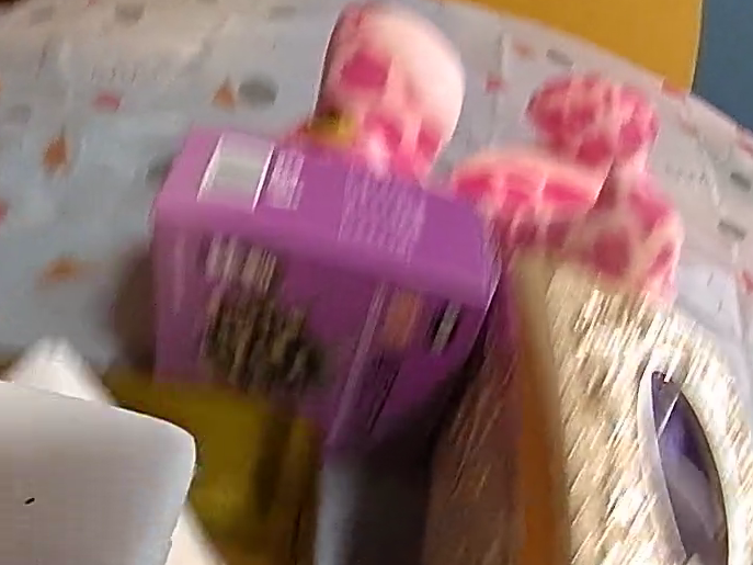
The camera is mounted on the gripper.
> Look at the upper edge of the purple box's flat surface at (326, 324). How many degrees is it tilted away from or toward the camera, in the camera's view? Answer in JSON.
{"direction": "toward", "degrees": 40}
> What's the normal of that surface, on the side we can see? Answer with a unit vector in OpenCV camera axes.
(-0.06, 0.58, -0.81)
